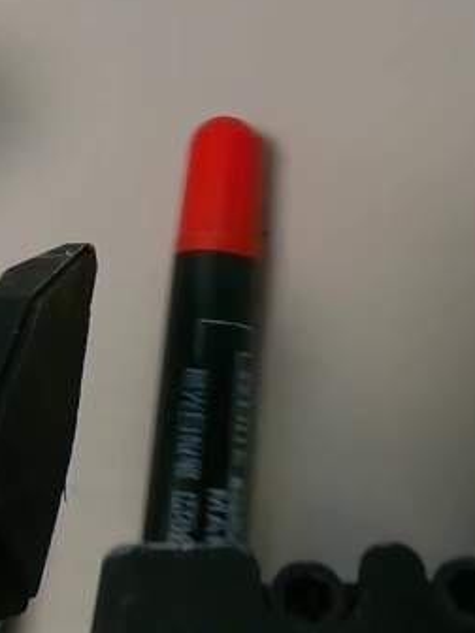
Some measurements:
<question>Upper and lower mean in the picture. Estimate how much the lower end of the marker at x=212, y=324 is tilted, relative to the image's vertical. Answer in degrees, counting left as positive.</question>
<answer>4</answer>
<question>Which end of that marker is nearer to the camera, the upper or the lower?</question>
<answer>Lower</answer>
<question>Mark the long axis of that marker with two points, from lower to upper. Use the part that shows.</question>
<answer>x=195, y=544 and x=228, y=117</answer>
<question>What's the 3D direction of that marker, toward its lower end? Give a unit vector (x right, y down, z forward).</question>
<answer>x=-0.06, y=0.97, z=-0.23</answer>
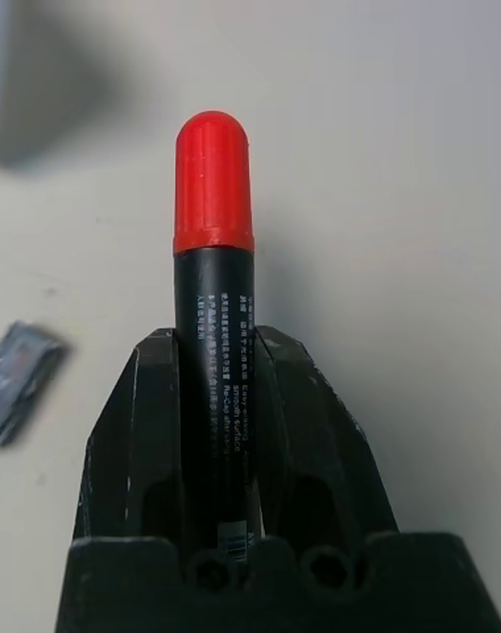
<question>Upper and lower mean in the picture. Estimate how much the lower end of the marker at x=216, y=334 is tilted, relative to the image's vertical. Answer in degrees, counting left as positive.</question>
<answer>-2</answer>
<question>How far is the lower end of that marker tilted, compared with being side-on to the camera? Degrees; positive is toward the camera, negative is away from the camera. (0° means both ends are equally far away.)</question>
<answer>7</answer>
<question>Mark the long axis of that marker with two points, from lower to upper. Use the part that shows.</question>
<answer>x=224, y=562 and x=209, y=112</answer>
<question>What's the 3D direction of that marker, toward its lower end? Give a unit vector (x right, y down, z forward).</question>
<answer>x=0.04, y=0.99, z=-0.13</answer>
